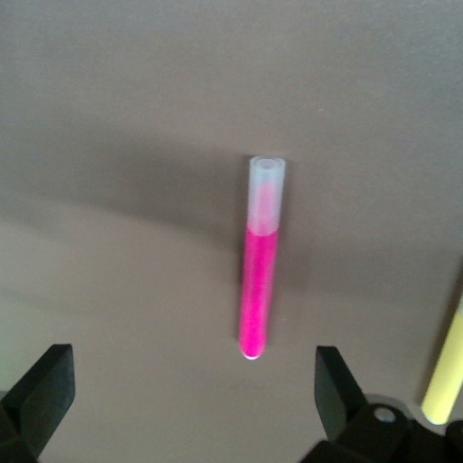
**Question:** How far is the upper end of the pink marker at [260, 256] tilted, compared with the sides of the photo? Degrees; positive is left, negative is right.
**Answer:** -5

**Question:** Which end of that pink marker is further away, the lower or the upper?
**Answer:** the lower end

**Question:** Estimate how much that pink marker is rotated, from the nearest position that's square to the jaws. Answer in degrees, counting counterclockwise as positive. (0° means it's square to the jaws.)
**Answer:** -2

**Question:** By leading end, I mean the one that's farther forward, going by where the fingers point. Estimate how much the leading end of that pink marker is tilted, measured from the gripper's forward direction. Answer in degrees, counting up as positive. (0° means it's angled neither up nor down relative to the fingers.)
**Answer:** -61

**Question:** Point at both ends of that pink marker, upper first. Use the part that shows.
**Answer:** [268, 157] and [251, 359]

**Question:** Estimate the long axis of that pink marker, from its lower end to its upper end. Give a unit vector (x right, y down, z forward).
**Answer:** [0.02, -0.81, -0.59]

